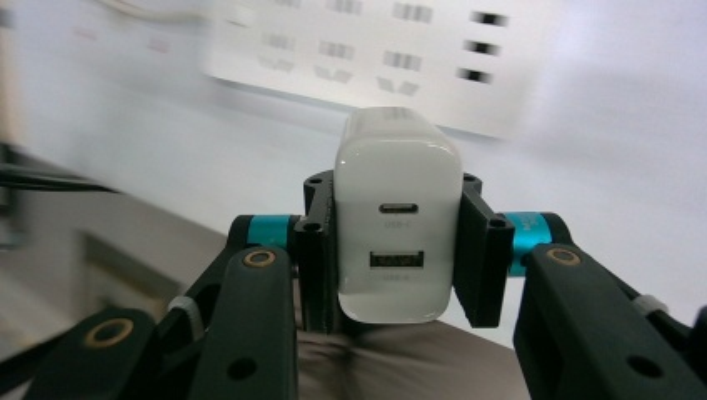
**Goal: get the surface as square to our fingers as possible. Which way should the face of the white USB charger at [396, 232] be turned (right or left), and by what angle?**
turn it right by 1°

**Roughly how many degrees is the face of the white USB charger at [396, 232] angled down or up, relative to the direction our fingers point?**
down by 2°

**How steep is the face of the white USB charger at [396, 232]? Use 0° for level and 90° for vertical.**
23°

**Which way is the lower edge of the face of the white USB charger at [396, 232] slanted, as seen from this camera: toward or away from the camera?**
away from the camera

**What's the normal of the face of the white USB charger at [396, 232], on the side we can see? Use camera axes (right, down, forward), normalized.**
(-0.02, 0.34, -0.94)

